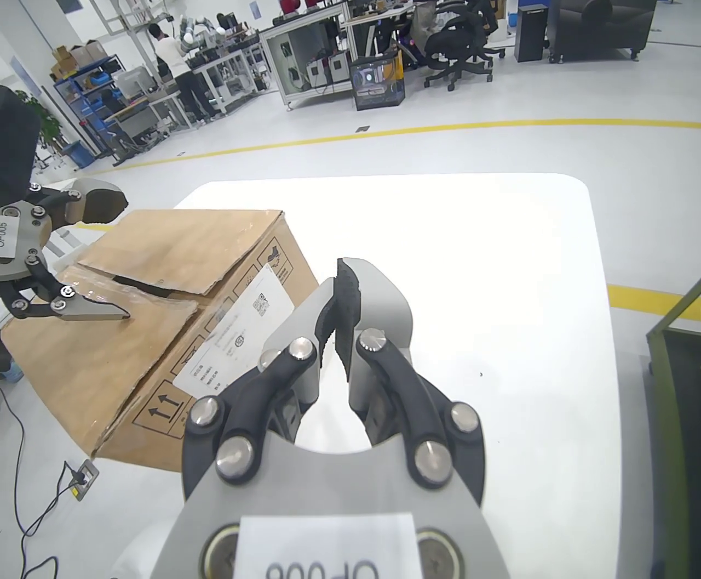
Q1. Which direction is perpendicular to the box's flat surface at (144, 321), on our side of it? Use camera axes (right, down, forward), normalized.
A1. [-0.24, -0.60, -0.76]

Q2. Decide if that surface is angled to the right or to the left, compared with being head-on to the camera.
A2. Left.

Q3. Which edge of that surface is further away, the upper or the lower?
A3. The upper edge.

